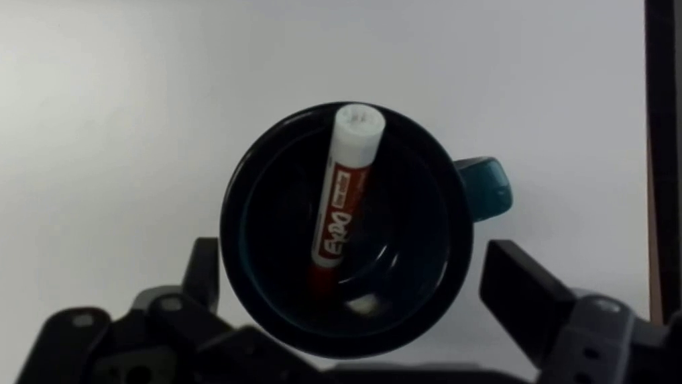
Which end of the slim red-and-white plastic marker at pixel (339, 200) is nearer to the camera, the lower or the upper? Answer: The upper end.
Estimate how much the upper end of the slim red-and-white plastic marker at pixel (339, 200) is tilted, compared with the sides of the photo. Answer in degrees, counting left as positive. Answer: -13
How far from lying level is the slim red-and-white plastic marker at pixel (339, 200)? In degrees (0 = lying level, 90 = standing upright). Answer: 45 deg.
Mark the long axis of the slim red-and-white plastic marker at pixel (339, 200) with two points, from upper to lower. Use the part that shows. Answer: (362, 104) and (317, 294)
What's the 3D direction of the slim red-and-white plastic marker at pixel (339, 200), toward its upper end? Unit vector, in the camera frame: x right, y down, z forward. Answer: (0.16, -0.70, -0.70)
